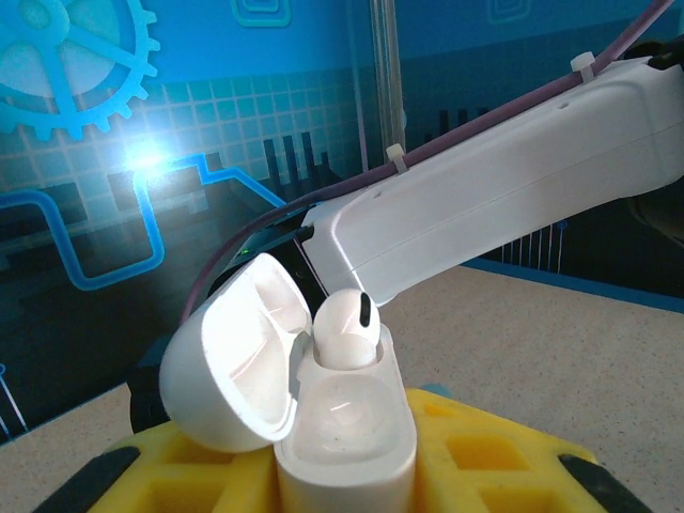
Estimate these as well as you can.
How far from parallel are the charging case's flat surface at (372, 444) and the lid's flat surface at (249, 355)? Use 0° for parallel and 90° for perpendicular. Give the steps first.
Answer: Normal (right, down, forward): x=-0.03, y=-0.95, z=-0.31
Other normal: x=0.88, y=-0.47, z=-0.13
Result: 63 degrees
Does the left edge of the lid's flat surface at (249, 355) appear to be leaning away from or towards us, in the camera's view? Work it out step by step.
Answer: Normal (right, down, forward): x=0.88, y=-0.47, z=-0.13
Result: towards us
